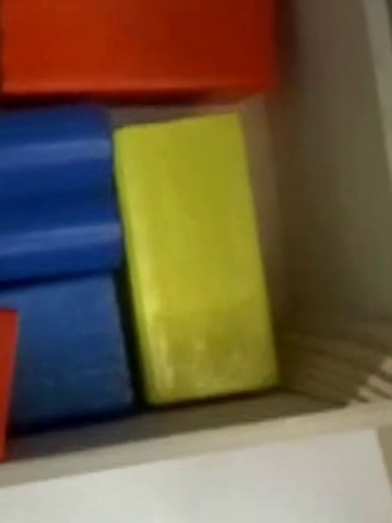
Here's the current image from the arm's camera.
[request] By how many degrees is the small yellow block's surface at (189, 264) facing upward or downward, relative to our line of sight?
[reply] up by 1 degree
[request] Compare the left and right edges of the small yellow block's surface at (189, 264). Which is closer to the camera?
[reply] left
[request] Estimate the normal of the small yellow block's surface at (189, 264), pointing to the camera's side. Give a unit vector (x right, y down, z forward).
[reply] [0.32, -0.03, -0.95]
